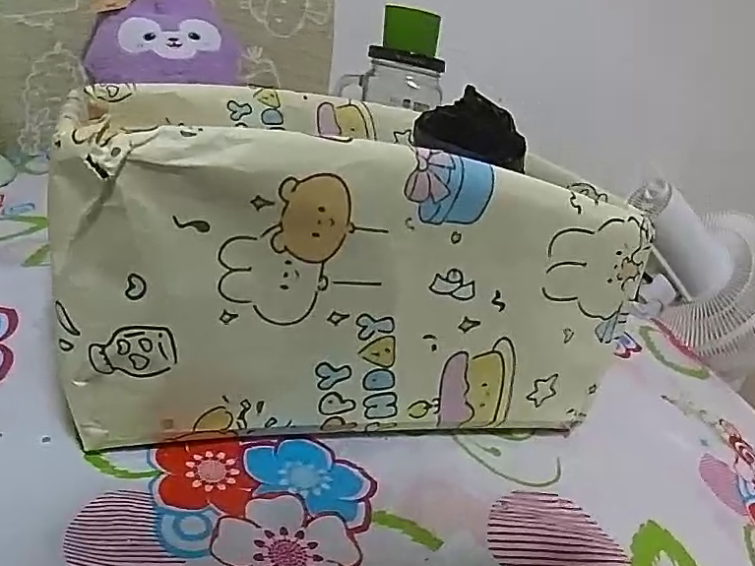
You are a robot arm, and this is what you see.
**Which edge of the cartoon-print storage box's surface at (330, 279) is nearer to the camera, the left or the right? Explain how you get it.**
Normal (right, down, forward): [0.40, 0.45, -0.80]
Result: left

